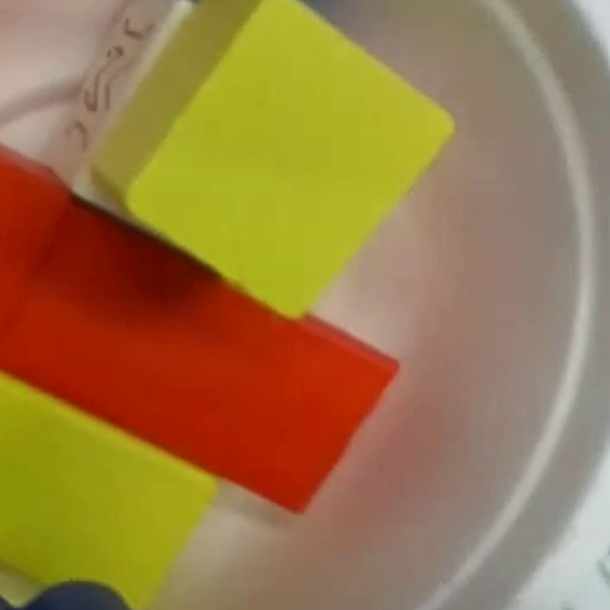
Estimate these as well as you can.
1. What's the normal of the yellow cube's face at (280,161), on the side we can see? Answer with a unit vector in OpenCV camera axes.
x=0.33, y=0.27, z=-0.91
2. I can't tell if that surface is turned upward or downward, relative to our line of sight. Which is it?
Down
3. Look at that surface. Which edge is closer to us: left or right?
Left
